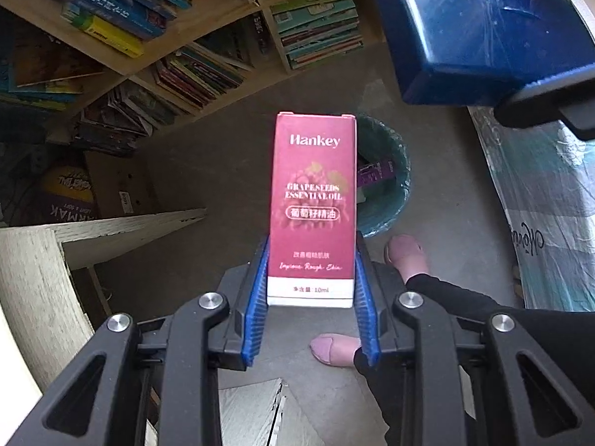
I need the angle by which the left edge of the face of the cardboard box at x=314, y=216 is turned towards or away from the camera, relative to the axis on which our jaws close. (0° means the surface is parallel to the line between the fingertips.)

Towards the camera by 1 degree

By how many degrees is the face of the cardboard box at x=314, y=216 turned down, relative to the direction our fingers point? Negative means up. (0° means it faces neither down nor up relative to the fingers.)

-27

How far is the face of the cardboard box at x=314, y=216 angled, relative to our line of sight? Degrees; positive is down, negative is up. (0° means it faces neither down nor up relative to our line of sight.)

-3

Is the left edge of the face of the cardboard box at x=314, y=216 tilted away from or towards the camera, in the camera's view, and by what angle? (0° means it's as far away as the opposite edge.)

Towards the camera by 3 degrees

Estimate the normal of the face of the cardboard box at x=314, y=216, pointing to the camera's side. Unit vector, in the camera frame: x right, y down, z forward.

[-0.01, -0.03, -1.00]

